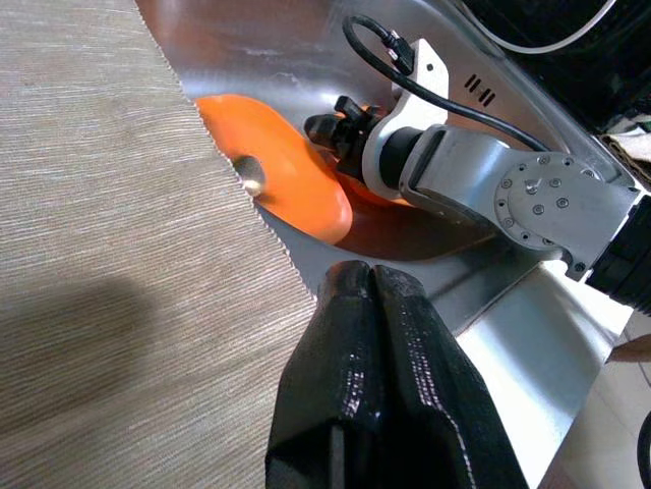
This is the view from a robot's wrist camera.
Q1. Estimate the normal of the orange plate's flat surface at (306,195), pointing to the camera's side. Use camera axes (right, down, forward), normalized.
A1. x=0.41, y=-0.59, z=-0.69

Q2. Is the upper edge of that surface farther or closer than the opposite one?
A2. Farther.

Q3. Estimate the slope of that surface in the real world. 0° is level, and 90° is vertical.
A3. 2°.

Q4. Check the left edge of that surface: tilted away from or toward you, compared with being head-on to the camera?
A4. Toward.

